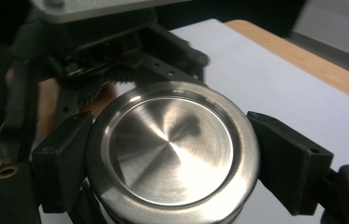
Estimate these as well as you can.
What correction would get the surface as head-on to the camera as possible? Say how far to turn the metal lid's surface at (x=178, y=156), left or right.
Turn it left by 6 degrees.
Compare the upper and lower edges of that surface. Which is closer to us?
Lower.
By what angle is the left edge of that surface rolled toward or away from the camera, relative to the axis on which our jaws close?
Away by 2 degrees.
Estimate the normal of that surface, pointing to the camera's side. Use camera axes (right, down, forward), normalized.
x=0.07, y=-0.50, z=-0.87
